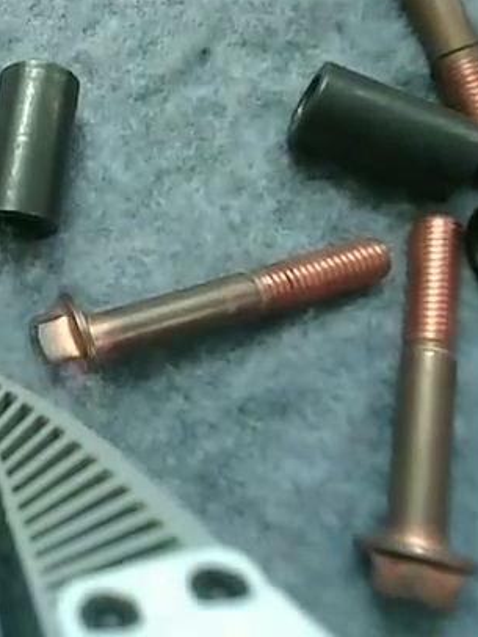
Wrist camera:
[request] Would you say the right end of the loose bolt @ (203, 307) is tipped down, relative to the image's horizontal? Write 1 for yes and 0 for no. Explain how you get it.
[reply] Ends: right (391, 259); left (39, 349)
Result: 0
